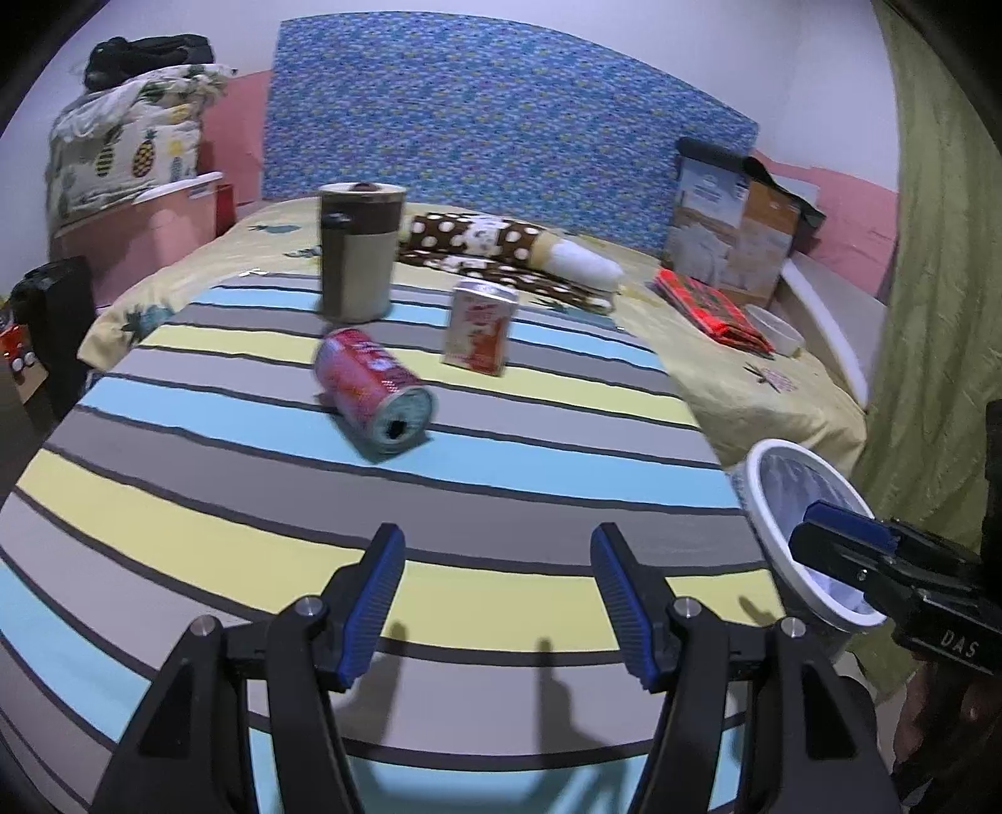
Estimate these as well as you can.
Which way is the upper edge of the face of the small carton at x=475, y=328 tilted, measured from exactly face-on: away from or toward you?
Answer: Toward.
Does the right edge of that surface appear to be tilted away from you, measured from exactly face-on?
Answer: No.
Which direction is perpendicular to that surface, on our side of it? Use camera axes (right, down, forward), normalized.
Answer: (-0.13, 0.59, -0.80)
